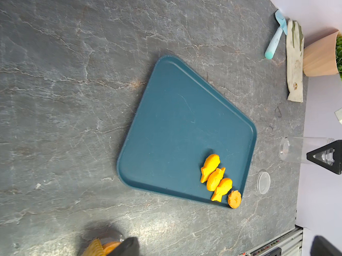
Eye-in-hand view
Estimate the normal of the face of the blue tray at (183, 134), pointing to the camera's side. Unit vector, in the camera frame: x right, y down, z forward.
[0.46, -0.03, -0.89]
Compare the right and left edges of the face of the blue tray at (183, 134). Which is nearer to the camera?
The left edge
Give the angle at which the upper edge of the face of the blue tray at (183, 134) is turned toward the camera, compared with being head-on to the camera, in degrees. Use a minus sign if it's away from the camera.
0
